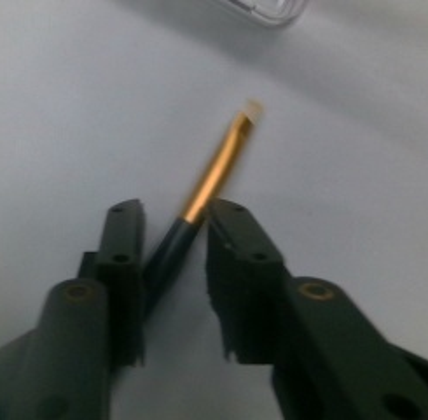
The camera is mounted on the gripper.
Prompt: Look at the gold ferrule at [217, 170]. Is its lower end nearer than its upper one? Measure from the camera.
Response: Yes.

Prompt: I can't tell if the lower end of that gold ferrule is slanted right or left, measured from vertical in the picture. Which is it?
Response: Left.

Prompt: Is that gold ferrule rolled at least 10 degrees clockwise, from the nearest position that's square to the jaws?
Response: Yes.

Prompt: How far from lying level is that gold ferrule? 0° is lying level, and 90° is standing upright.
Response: 2 degrees.

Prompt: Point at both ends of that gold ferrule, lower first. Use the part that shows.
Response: [187, 222] and [249, 116]

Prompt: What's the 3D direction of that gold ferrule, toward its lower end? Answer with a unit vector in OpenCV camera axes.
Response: [-0.48, 0.85, -0.20]

